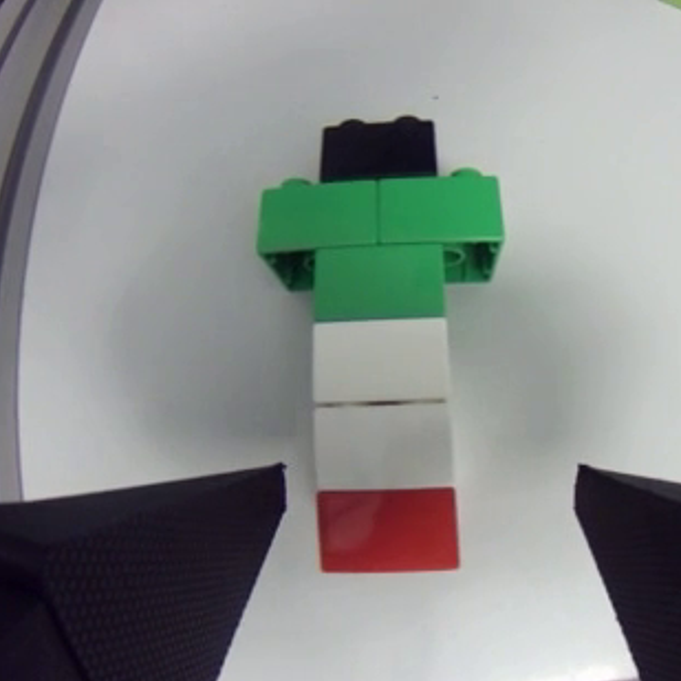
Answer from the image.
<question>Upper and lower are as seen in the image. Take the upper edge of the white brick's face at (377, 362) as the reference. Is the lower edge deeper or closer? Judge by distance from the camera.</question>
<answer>Closer</answer>
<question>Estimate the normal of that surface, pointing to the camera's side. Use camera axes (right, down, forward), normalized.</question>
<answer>(-0.17, -0.24, -0.96)</answer>
